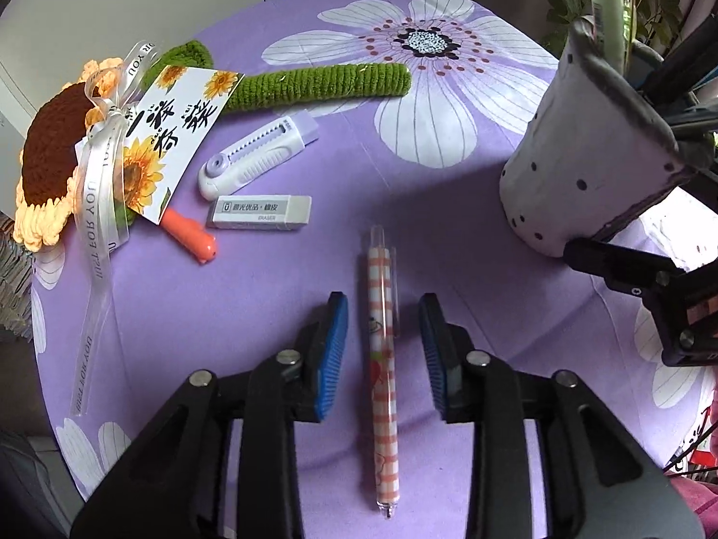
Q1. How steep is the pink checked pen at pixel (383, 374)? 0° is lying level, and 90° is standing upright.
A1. 1°

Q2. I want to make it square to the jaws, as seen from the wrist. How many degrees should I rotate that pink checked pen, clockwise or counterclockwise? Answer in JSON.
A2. {"turn": "CW", "degrees": 2}

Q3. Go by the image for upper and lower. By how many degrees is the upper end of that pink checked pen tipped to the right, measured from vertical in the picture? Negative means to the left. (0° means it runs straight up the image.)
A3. -2

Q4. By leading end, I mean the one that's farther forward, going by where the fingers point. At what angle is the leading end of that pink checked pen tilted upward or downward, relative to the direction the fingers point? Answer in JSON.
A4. {"direction": "up", "degrees": 50}

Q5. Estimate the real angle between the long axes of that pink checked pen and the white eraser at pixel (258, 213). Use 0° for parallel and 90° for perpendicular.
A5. 87°

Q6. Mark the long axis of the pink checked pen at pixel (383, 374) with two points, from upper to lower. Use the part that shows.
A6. (379, 226) and (387, 518)

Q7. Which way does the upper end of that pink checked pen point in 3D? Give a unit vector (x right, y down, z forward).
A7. [0.00, -0.96, 0.28]

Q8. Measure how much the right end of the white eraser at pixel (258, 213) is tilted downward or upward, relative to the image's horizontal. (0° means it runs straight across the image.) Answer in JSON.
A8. {"direction": "none", "degrees": 0}

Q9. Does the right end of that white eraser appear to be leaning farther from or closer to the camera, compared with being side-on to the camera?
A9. Closer

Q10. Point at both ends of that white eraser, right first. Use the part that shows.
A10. (311, 214) and (205, 213)

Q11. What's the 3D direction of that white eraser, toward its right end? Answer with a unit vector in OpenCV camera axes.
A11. [1.00, 0.03, -0.09]

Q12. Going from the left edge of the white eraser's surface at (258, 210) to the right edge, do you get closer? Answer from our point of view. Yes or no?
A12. Yes

